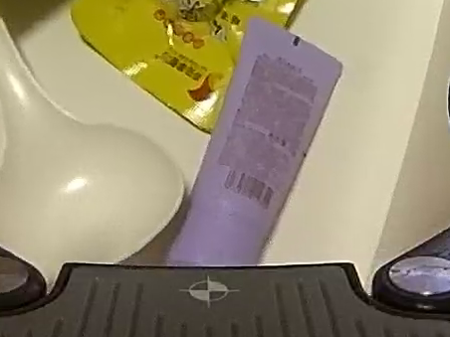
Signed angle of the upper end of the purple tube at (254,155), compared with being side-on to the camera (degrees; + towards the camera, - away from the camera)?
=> -28
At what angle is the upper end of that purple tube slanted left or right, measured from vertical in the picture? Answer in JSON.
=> {"direction": "right", "degrees": 20}
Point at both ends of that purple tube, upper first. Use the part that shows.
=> (297,30) and (209,278)
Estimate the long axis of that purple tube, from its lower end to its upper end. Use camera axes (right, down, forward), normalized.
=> [0.31, -0.85, 0.43]
